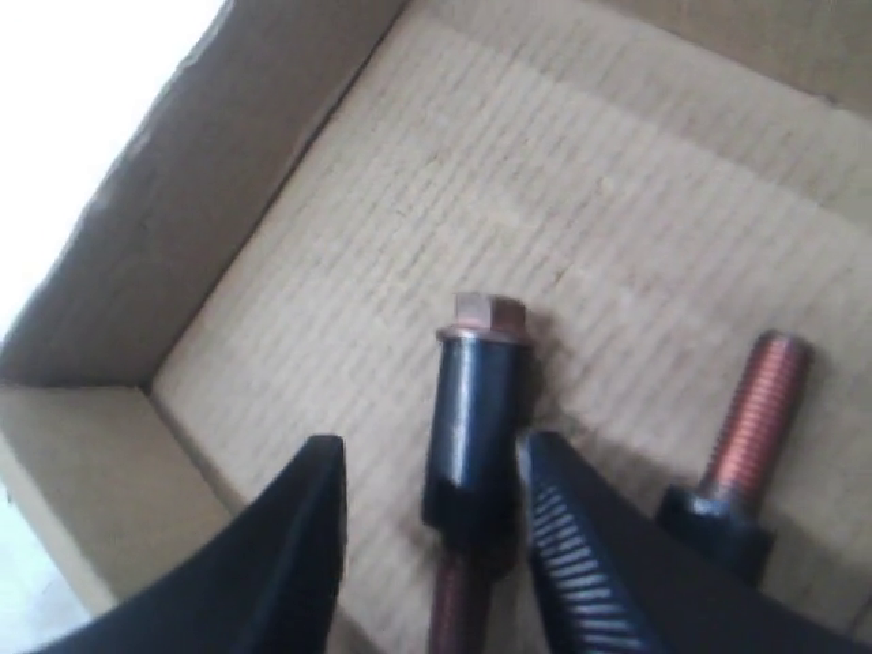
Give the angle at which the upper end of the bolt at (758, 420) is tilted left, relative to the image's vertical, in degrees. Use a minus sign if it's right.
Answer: -18
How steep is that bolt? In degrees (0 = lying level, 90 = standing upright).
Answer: 7°
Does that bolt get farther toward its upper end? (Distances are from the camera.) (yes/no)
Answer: Yes
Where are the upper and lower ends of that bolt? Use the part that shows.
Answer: (786, 333) and (730, 508)
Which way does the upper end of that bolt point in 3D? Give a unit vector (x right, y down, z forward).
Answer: (0.38, -0.91, 0.13)
